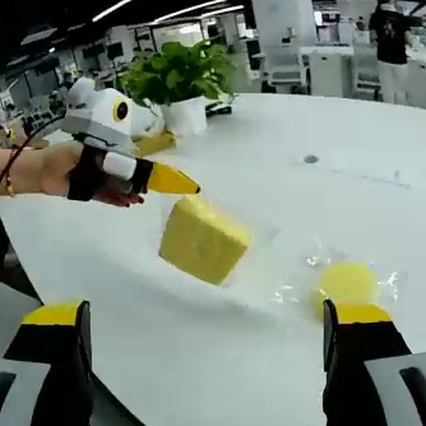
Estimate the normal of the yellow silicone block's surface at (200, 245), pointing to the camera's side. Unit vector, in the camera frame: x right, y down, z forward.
(-0.24, 0.31, -0.92)
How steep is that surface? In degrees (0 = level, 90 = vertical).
70°
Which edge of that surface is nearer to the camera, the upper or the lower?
upper
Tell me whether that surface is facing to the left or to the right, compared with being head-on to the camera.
left
